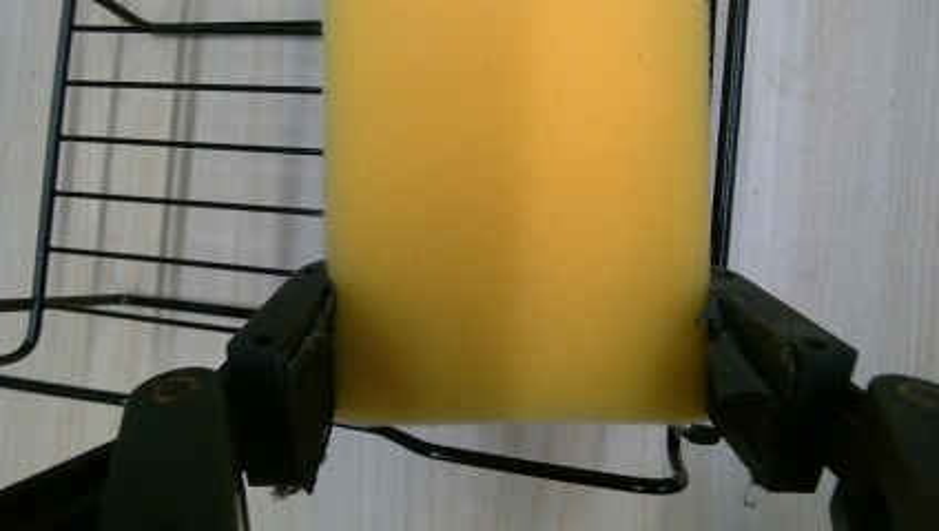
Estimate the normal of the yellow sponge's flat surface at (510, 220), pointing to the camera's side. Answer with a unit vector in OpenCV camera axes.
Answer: [-0.05, 0.06, -1.00]
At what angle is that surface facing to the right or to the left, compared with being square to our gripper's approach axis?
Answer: 3° to the left
